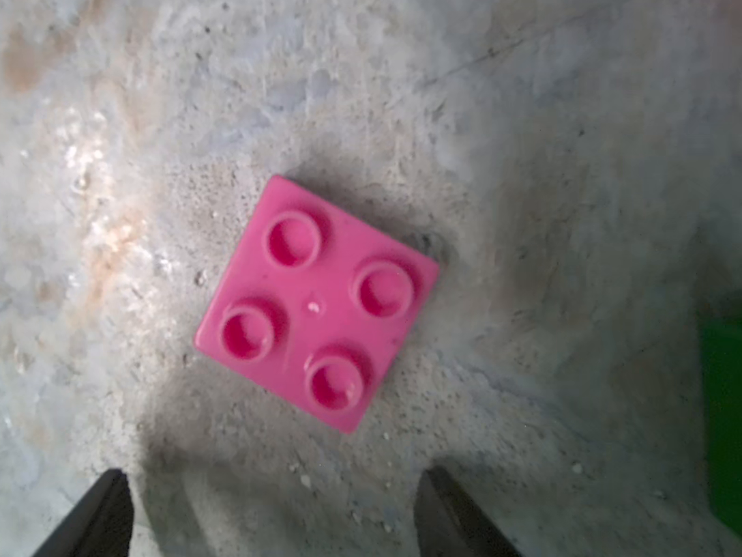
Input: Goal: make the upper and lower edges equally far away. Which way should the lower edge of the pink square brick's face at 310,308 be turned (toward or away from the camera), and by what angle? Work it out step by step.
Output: Normal (right, down, forward): [0.11, 0.11, -0.99]
Result: turn it 10° toward the camera
